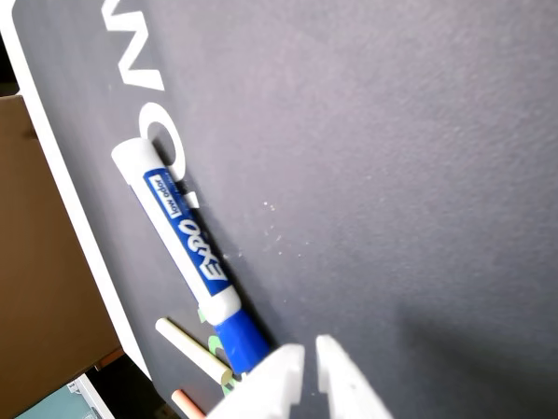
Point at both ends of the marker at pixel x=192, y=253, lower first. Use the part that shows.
x=255, y=366 and x=128, y=140
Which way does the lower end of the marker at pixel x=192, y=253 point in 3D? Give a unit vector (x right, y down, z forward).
x=0.51, y=0.86, z=-0.09
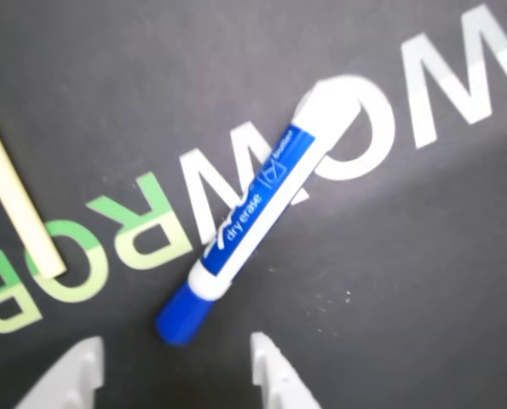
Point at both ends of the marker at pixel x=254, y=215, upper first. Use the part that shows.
x=347, y=88 and x=163, y=340
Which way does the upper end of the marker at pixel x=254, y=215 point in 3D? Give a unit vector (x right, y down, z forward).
x=0.58, y=-0.80, z=-0.16
